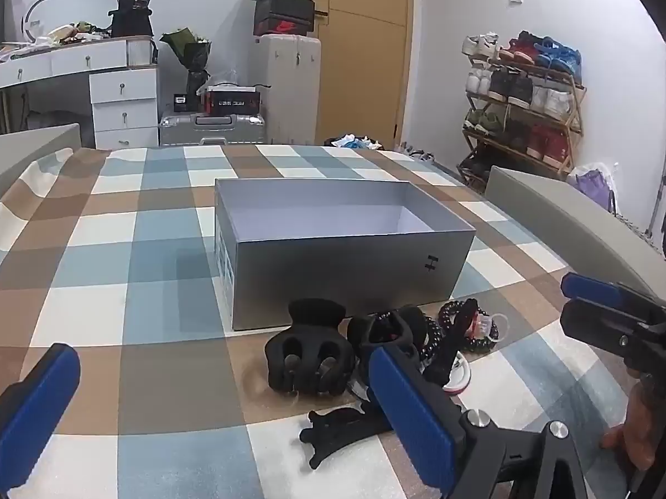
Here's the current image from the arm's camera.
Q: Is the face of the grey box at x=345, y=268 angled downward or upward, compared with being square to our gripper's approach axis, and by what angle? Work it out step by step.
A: Normal (right, down, forward): [0.40, 0.51, -0.76]
Fingers: [-0.31, -0.26, 0.91]
Result: 16 deg downward
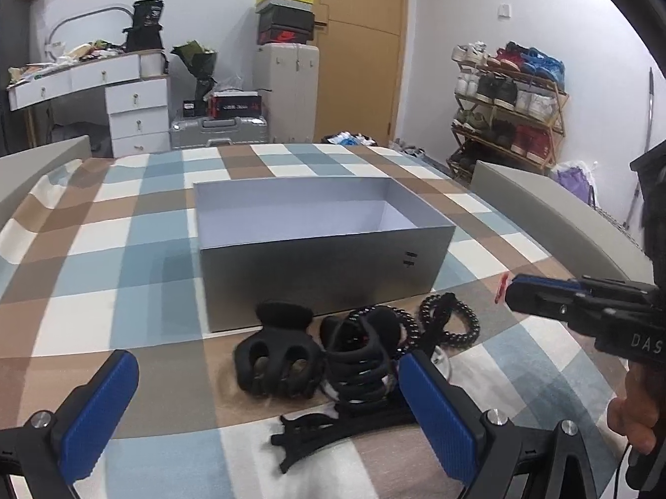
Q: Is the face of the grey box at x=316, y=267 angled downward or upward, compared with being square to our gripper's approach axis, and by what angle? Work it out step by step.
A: Normal (right, down, forward): [0.40, 0.54, -0.74]
Fingers: [-0.21, -0.21, 0.95]
Result: 21 deg downward
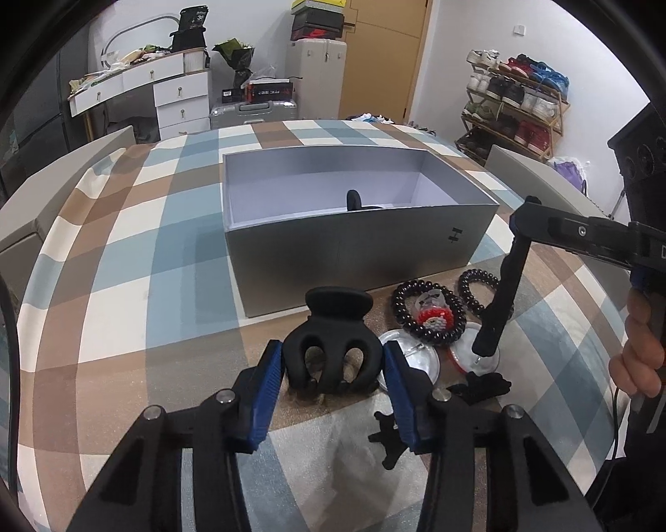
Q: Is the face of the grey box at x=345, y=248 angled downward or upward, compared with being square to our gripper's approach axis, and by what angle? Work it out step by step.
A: Normal (right, down, forward): [0.35, 0.68, -0.64]
Fingers: [-0.01, -0.19, 0.98]
Result: 36 deg downward
